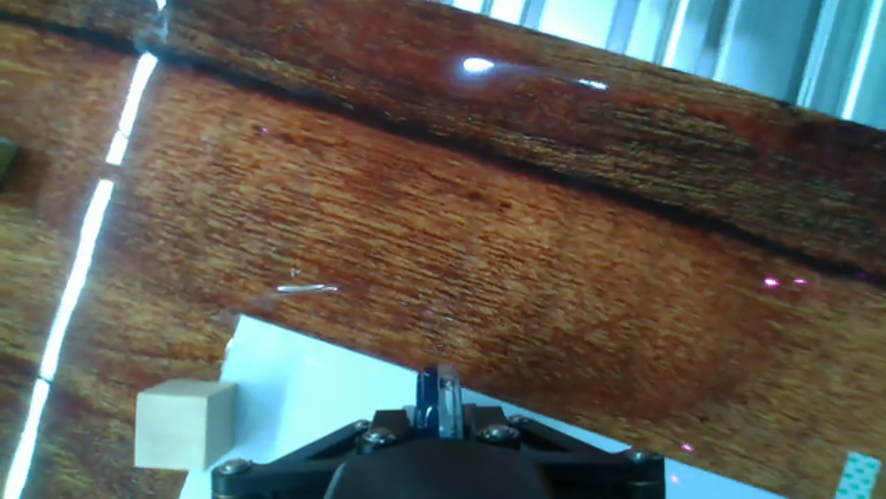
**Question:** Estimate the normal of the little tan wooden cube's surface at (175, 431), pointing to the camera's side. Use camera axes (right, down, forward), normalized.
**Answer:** (-0.04, 0.00, -1.00)

